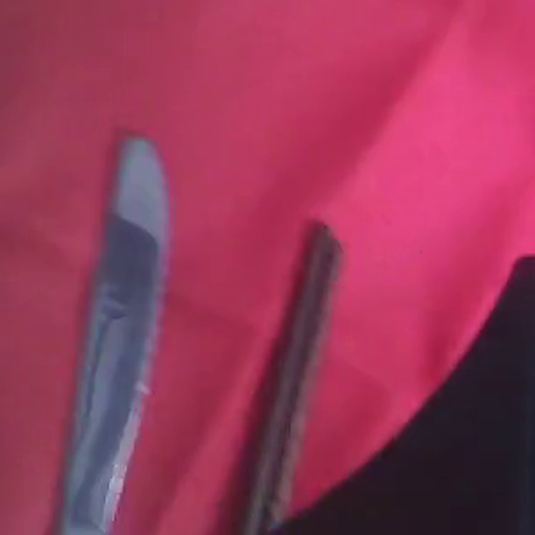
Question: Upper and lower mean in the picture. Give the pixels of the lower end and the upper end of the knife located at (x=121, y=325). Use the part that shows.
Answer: (x=90, y=534) and (x=151, y=139)

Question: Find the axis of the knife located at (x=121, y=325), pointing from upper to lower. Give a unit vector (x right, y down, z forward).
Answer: x=-0.09, y=1.00, z=0.02

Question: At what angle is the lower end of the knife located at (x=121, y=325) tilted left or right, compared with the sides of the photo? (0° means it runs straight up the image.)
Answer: 9° left

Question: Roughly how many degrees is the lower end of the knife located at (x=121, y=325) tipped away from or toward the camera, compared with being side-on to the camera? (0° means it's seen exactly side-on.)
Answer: 5° away

